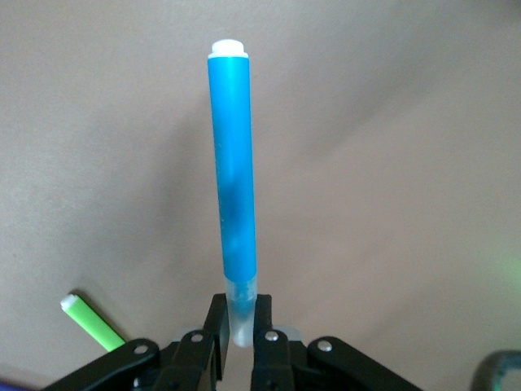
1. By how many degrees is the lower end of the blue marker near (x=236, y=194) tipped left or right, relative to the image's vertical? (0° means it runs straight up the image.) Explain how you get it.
Ends: lower (x=245, y=346); upper (x=227, y=39)
Result: right by 3 degrees
